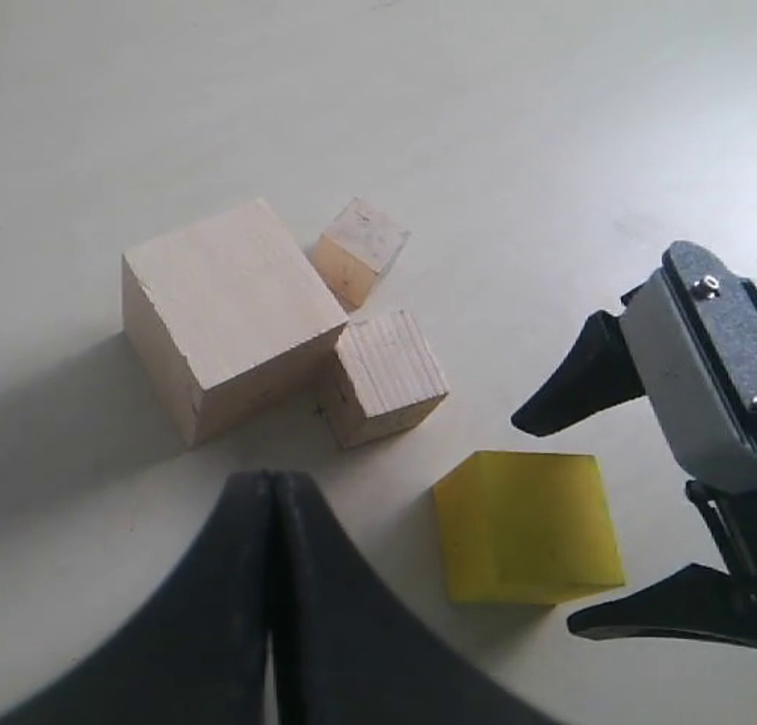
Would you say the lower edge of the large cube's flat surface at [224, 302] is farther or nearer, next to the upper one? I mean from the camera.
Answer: nearer
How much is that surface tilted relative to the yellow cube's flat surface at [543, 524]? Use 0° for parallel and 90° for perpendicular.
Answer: 2°
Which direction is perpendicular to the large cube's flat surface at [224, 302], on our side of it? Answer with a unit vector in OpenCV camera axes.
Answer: (0.29, -0.44, -0.85)
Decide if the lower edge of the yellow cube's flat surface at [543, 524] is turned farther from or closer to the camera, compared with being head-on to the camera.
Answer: closer
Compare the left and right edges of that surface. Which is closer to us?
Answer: left
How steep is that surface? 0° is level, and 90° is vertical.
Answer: 1°
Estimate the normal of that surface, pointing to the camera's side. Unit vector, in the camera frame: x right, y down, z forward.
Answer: (0.26, -0.42, -0.87)
